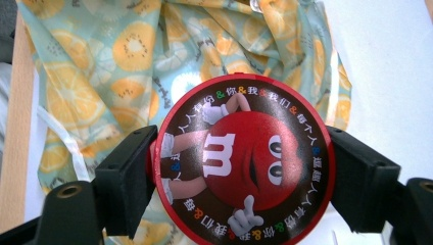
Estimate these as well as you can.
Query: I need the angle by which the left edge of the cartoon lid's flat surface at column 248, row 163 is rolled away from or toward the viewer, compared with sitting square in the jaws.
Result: Toward the viewer by 1 deg.
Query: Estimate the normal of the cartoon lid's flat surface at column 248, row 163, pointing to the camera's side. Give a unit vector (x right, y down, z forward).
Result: [0.03, -0.08, -1.00]
